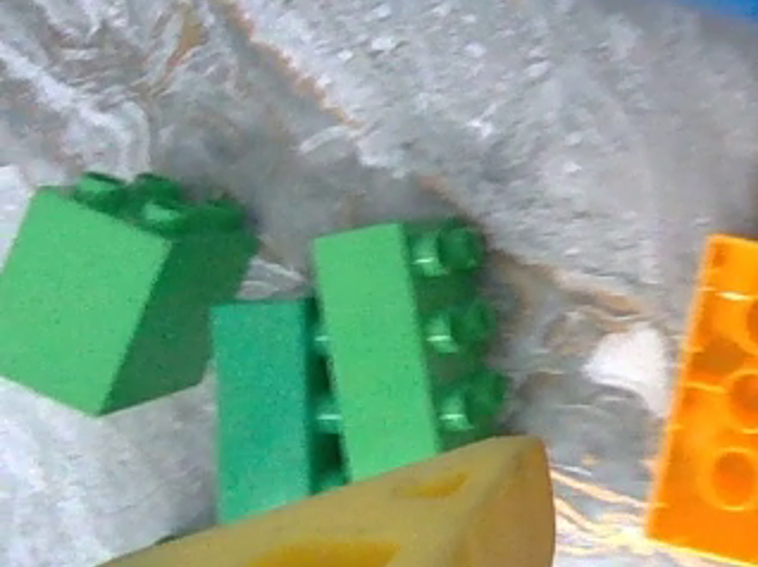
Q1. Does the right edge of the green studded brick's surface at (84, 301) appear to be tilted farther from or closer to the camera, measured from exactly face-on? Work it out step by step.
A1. Normal (right, down, forward): x=-0.44, y=0.09, z=-0.89
Result: closer

